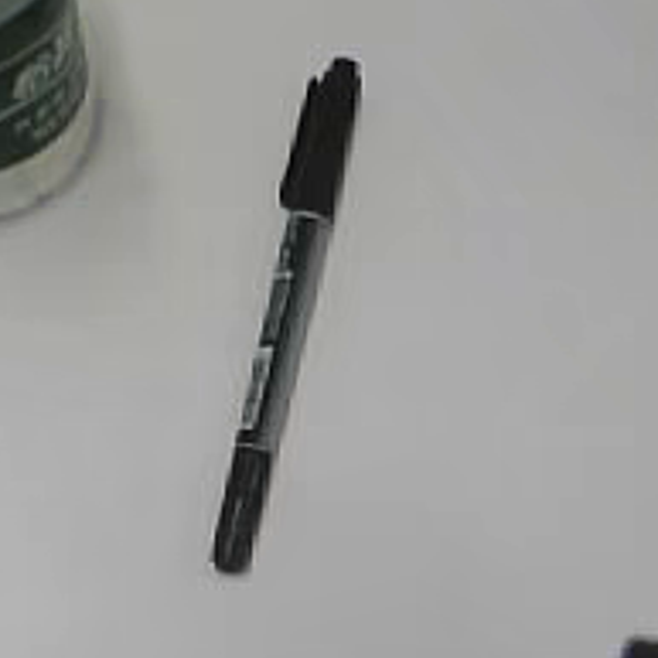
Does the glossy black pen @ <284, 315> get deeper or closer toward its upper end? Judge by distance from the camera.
deeper
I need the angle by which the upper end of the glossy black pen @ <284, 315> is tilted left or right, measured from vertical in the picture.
12° right
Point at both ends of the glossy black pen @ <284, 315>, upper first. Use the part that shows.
<341, 58> and <228, 572>
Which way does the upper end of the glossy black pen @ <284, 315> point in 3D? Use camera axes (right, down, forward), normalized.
x=0.18, y=-0.88, z=0.44
